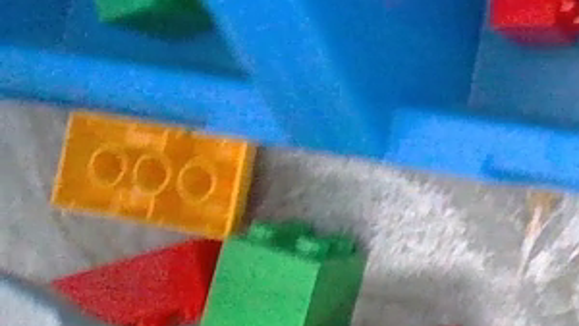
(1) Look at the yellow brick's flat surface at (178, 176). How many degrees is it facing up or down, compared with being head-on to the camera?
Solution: 0 deg.
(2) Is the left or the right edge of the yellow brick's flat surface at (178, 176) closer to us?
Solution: The right edge.
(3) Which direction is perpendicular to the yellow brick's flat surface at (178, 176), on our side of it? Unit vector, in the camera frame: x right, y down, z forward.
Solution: (-0.56, -0.01, -0.83)
